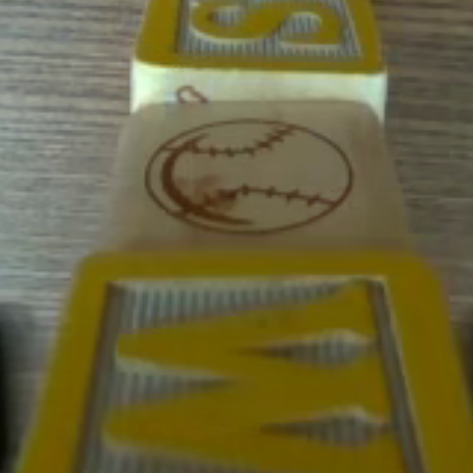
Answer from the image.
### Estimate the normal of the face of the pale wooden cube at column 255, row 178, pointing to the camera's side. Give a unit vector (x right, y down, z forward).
(0.01, -0.79, -0.62)

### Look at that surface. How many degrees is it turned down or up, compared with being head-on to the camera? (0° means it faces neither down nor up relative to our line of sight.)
55° up

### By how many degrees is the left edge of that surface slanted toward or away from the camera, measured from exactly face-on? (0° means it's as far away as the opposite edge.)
2° toward the camera

